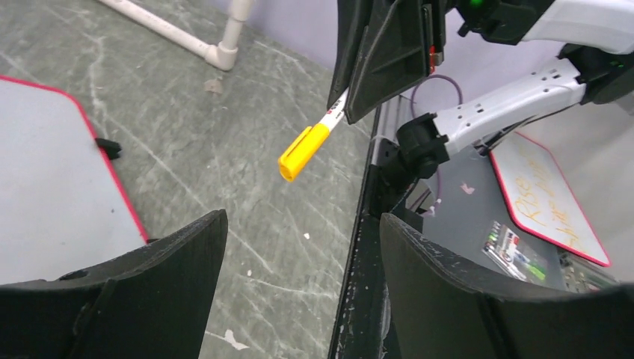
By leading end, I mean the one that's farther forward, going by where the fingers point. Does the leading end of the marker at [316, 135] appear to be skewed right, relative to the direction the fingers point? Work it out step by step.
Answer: Ends: upper [352, 94]; lower [280, 175]
Axis, lower to upper (right, down, forward): (0.55, -0.69, 0.47)
Fingers: (0.01, -0.77, 0.64)
Result: Yep.
